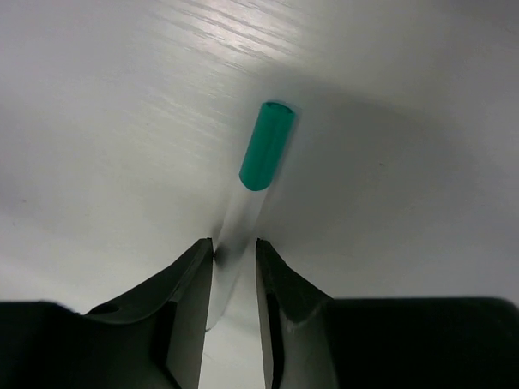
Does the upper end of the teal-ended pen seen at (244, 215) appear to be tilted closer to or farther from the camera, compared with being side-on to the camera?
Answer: Closer to the camera.
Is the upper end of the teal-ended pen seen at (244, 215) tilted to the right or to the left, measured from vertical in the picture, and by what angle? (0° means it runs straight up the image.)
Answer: To the right by 18°.
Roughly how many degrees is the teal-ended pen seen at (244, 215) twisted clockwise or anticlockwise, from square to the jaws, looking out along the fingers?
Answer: Clockwise by 15°.
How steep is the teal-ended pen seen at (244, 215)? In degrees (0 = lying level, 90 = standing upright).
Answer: 4°.
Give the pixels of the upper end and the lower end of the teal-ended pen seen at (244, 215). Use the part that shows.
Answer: (280, 103) and (207, 329)
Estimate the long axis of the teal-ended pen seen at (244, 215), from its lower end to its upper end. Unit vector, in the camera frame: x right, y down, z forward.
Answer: [0.27, -0.77, -0.58]
